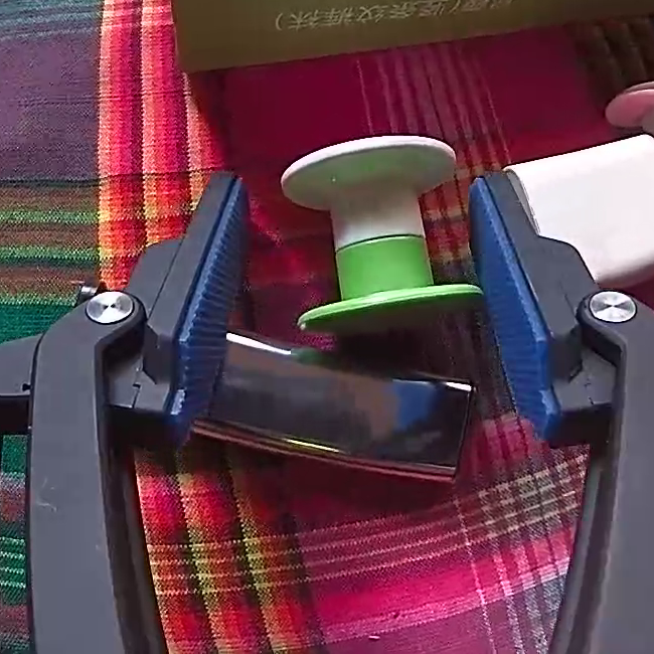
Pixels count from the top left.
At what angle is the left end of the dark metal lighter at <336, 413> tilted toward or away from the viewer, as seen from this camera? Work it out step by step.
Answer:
Ends: left <208, 381>; right <465, 433>
Axis, right to left (right, down, forward): (-0.97, -0.23, -0.06)
Result: toward by 6 degrees
